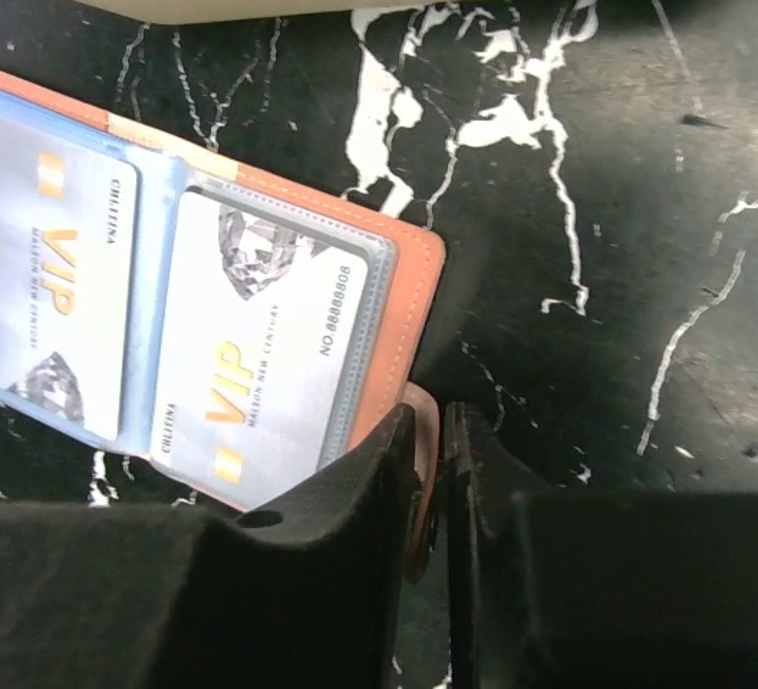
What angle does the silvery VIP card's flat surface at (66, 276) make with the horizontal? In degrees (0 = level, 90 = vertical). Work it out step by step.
Normal (right, down, forward): [-0.39, 0.26, -0.88]
Up: [-0.40, 0.27, -0.88]
Result: 1 degree
